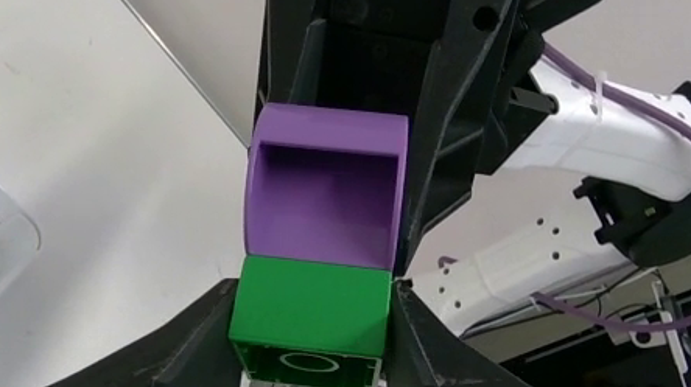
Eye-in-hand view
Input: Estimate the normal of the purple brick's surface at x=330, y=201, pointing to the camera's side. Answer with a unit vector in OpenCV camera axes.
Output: x=-0.01, y=-0.29, z=-0.96
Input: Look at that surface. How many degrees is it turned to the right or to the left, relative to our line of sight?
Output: Left by 2°.
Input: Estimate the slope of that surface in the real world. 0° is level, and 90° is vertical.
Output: 63°.
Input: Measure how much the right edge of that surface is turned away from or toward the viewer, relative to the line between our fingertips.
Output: Toward by 2°.
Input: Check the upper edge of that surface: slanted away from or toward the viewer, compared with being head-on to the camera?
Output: Away.
